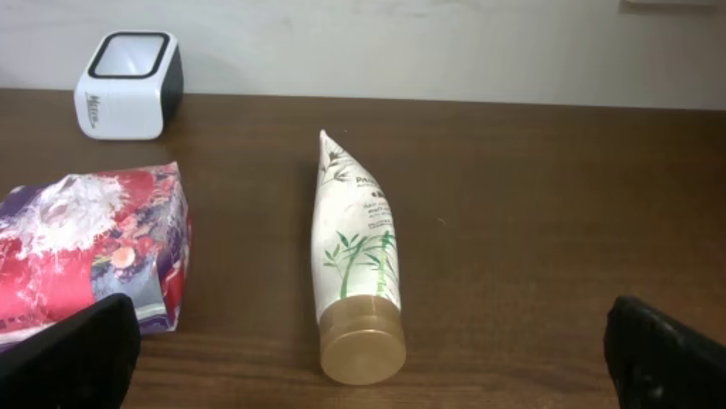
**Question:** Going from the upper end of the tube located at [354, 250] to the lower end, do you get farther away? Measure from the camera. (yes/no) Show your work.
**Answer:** Ends: lower [369, 384]; upper [341, 129]
Axis, upper to lower (right, down, forward): (0.09, 0.66, -0.74)
Result: no

